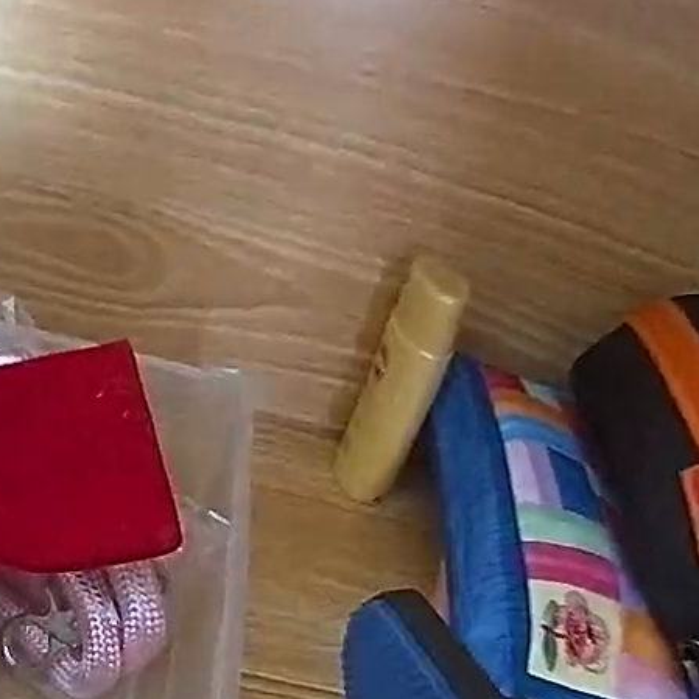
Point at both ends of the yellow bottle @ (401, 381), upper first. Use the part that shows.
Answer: (444, 263) and (354, 498)
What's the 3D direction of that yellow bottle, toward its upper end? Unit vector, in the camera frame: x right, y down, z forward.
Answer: x=0.30, y=-0.84, z=-0.45
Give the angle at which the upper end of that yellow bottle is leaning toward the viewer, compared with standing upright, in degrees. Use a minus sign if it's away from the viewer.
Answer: 1
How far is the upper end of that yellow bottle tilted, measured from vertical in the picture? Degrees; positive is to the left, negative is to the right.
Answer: -21
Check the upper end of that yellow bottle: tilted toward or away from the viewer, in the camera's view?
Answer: Toward the viewer
